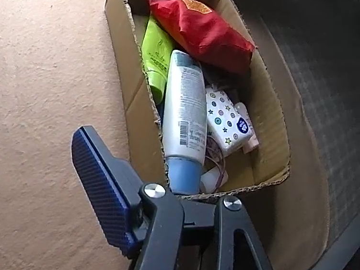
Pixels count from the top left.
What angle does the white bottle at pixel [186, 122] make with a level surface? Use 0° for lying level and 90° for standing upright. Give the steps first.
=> Ends: upper [181, 48]; lower [184, 195]
Axis, lower to upper (right, down, forward): (-0.03, -0.91, 0.41)
Up: (0.51, -0.40, -0.76)
Result: 2°
